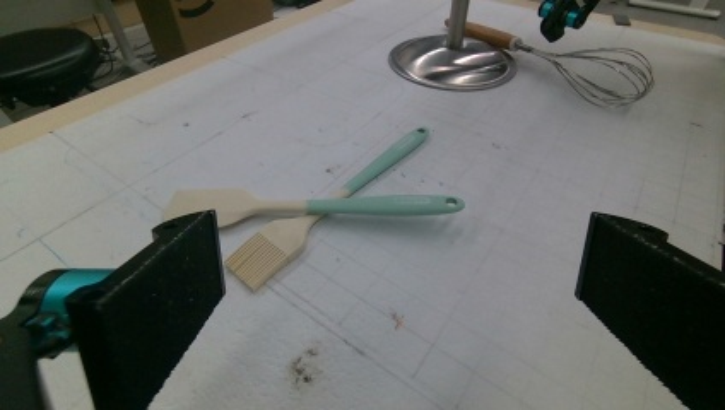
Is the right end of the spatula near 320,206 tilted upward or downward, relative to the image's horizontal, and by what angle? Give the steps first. Ends: right 464,205; left 163,206
Result: 0 degrees
